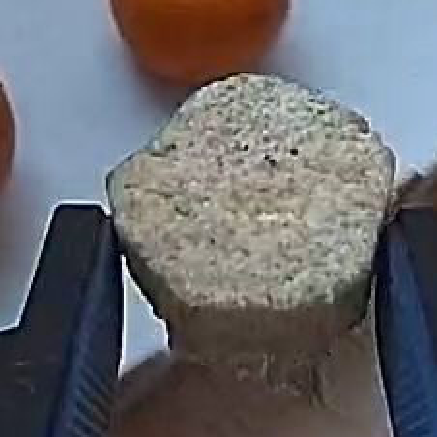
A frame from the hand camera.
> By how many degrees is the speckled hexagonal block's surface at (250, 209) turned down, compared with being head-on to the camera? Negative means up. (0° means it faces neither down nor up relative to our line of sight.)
-30
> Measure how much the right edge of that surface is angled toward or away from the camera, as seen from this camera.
3 degrees toward
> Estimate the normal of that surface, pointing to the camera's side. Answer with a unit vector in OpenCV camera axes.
(-0.07, -0.50, -0.87)
